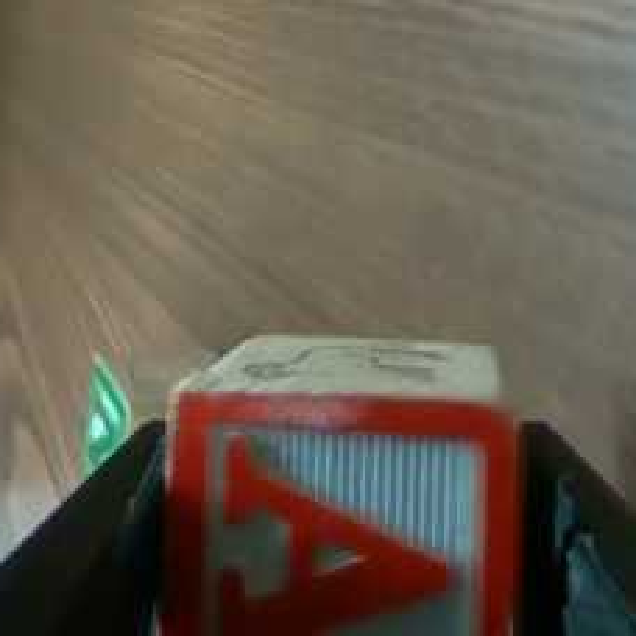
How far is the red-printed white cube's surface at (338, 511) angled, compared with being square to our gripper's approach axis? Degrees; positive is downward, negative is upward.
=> -28
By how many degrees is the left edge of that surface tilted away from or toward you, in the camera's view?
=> 7 degrees away from me
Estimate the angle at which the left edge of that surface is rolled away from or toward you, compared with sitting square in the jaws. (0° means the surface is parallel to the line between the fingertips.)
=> 5 degrees away from me
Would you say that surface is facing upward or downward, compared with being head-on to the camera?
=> Downward
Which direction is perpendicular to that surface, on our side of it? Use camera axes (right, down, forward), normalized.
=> [-0.13, 0.13, -0.98]
